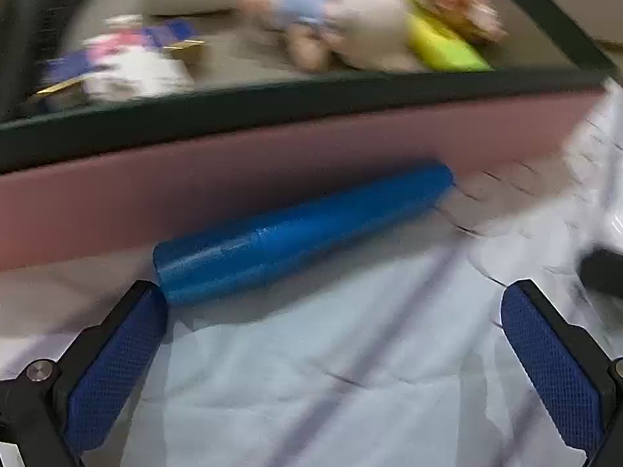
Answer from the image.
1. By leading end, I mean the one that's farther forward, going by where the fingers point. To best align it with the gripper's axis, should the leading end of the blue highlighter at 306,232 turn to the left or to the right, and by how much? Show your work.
Ends: right 452,175; left 159,283
Axis, left to right (right, down, forward): (0.88, -0.33, 0.33)
Fingers: (0.03, -0.42, 0.91)
Result: turn it to the left by 61°
